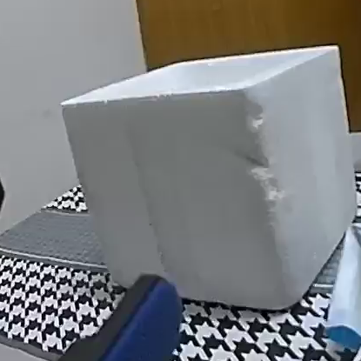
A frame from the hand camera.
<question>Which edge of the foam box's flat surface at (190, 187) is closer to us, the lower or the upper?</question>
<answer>Upper.</answer>
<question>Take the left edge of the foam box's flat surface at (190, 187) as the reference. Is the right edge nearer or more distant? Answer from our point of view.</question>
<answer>Nearer.</answer>
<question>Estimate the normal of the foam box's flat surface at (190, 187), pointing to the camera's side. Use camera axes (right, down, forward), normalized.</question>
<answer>(-0.54, 0.37, -0.75)</answer>
